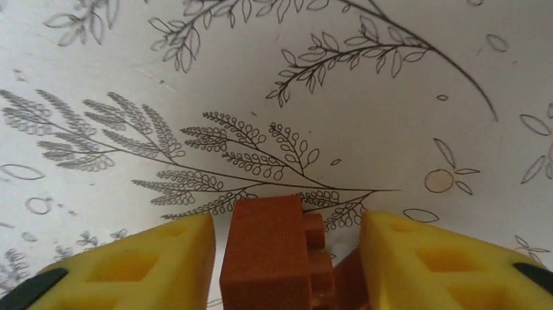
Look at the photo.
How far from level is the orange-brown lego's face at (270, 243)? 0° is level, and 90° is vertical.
90 deg

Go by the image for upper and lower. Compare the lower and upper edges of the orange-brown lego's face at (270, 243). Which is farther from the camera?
the upper edge

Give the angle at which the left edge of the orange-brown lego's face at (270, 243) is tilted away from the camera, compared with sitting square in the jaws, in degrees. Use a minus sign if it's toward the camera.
2

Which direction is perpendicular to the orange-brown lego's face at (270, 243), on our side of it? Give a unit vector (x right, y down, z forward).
(-0.07, -0.90, -0.43)

